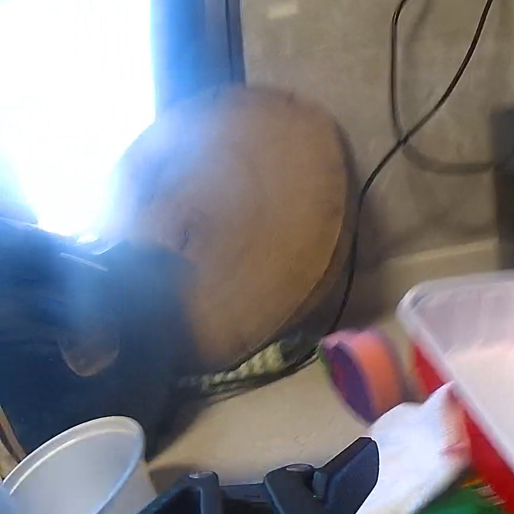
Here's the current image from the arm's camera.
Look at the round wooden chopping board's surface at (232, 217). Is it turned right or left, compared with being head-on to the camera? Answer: left
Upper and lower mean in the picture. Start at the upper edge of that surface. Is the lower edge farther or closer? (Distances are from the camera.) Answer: closer
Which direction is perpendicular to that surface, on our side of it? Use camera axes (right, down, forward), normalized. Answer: [-0.45, -0.10, -0.89]
